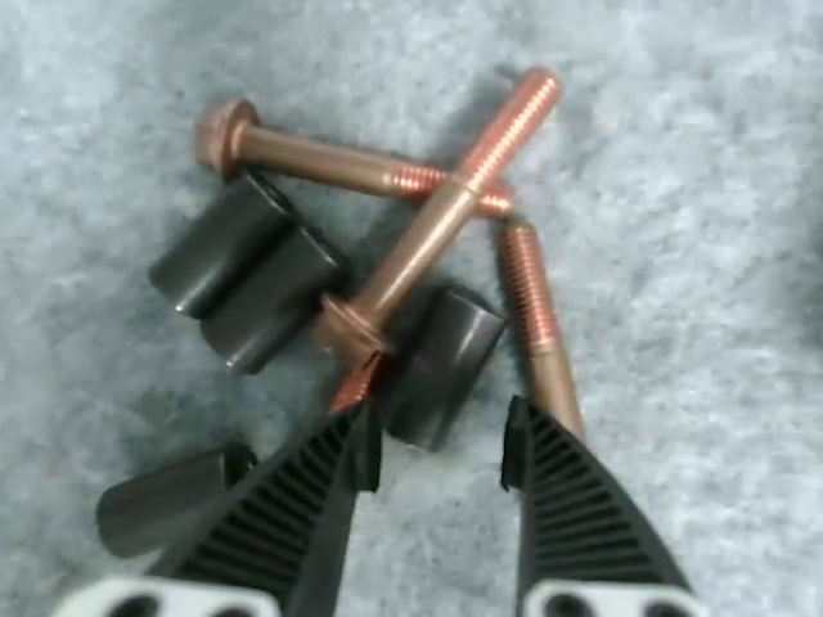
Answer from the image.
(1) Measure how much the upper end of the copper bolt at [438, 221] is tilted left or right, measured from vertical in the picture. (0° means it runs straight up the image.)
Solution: 37° right
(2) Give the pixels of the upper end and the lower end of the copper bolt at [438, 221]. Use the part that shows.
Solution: [551, 73] and [335, 356]
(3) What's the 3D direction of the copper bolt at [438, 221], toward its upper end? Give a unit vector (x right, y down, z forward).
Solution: (0.61, -0.79, -0.03)
